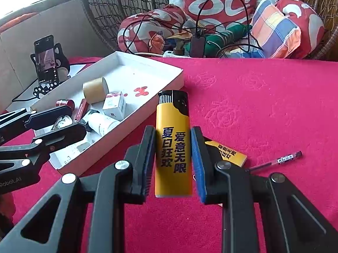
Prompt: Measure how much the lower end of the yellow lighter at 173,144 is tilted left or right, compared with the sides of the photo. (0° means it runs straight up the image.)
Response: 0 deg

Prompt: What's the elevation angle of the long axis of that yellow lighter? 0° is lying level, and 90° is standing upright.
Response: 16 deg

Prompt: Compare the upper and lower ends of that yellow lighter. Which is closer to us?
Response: The lower end

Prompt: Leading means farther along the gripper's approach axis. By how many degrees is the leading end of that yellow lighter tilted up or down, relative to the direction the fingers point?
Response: Up by 37 deg

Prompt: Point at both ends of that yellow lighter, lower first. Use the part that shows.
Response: 173,197 and 173,90

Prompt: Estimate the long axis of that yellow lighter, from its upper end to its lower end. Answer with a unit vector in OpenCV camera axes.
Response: [-0.01, 0.91, -0.42]

